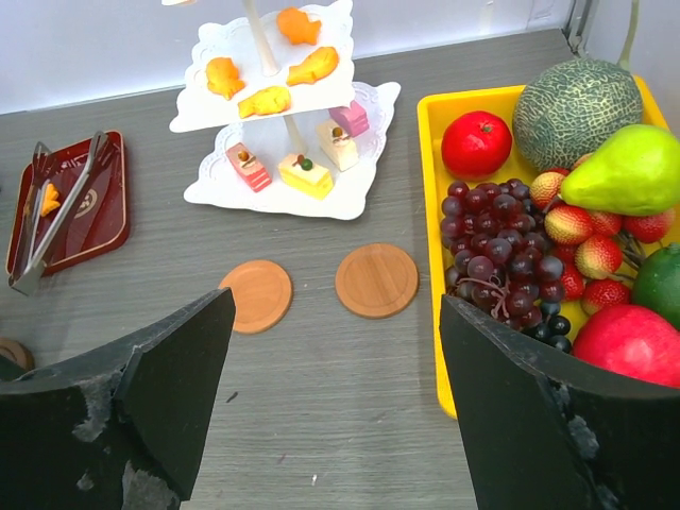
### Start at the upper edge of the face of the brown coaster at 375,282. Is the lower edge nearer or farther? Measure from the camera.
Nearer.

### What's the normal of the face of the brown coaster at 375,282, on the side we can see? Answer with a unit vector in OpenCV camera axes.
(-0.17, -0.53, -0.83)

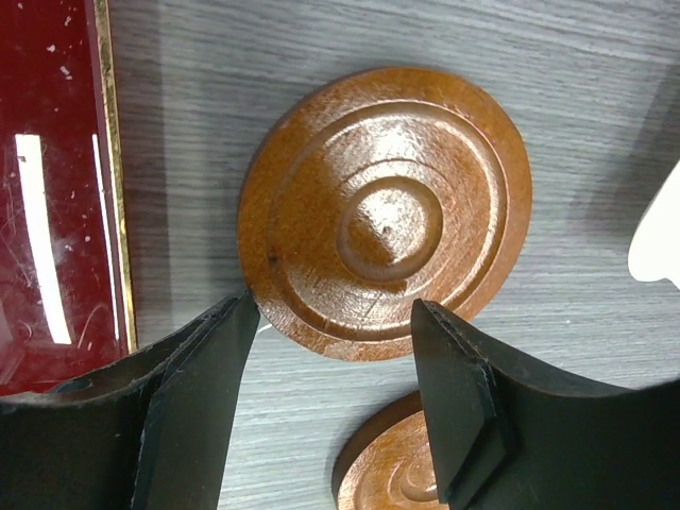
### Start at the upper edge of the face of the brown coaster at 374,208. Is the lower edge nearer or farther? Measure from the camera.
Farther.

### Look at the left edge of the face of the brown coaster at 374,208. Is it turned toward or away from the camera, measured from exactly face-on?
Toward the camera.

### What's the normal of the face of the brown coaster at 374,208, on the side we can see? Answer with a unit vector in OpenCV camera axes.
(0.23, 0.38, -0.90)

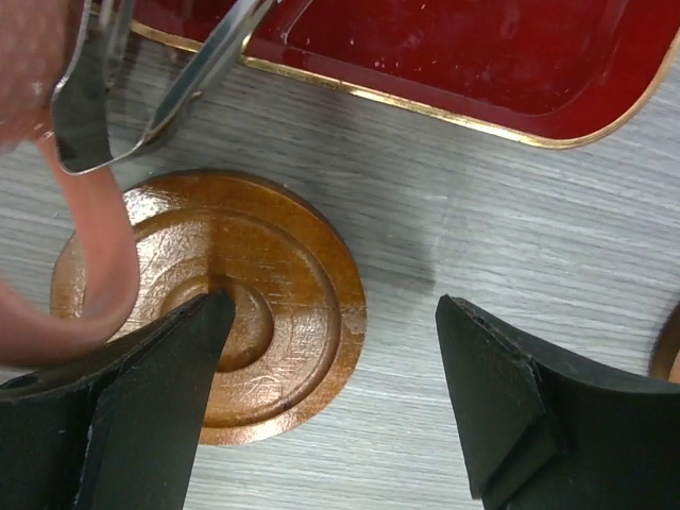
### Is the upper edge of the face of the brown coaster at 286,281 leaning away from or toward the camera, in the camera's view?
Toward the camera.

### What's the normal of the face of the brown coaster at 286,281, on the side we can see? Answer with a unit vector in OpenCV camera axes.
(0.05, 0.33, -0.94)

